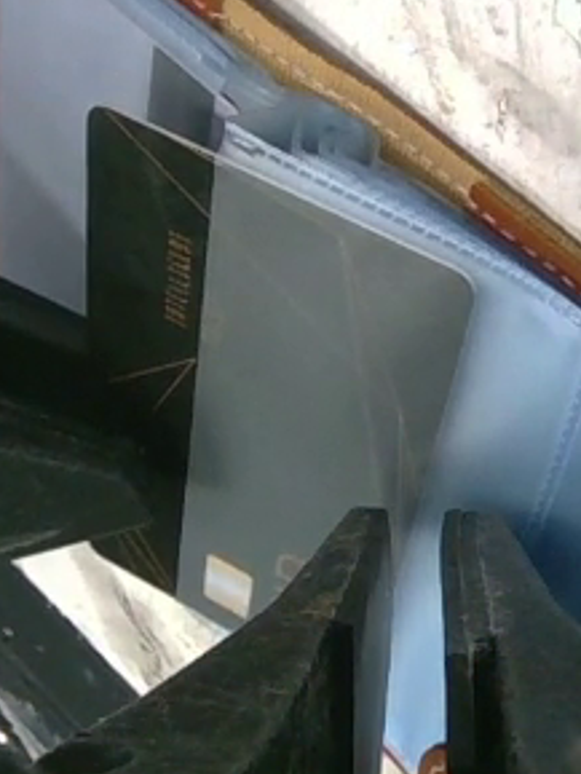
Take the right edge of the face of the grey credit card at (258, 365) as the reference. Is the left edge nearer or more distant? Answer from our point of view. more distant
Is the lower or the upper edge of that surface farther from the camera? lower
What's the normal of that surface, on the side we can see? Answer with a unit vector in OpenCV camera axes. x=-0.61, y=0.43, z=-0.67
